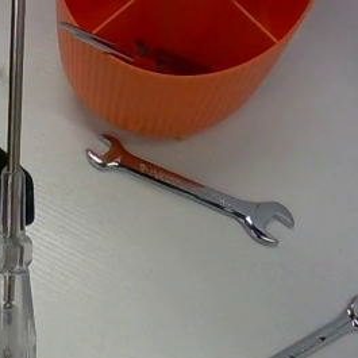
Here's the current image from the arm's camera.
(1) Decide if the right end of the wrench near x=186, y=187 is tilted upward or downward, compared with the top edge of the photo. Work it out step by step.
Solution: Ends: right x=290, y=232; left x=89, y=144
Result: Down
